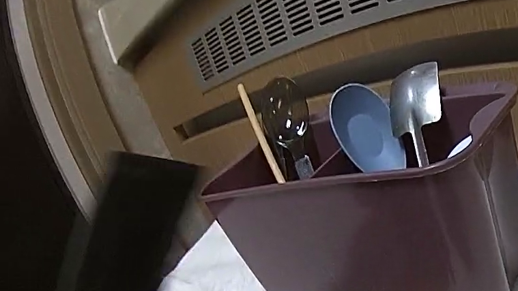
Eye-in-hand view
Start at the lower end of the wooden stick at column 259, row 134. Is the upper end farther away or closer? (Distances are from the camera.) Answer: Farther away.
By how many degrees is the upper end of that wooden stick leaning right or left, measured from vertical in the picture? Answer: Left by 23 deg.
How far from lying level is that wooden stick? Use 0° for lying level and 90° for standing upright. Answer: 43 deg.
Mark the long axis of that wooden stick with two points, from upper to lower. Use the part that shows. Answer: column 239, row 83 and column 282, row 184
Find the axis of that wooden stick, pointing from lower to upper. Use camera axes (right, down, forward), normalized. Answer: [-0.37, -0.74, 0.56]
